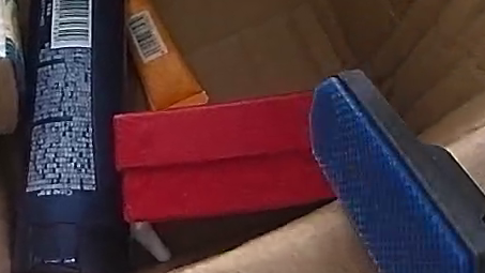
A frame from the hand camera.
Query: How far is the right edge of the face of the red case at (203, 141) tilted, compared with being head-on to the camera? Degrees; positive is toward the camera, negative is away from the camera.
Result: 3
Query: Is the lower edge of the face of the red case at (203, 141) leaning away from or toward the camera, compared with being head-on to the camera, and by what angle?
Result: 3° away.
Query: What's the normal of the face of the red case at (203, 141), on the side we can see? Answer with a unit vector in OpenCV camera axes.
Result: (0.00, 0.05, -1.00)
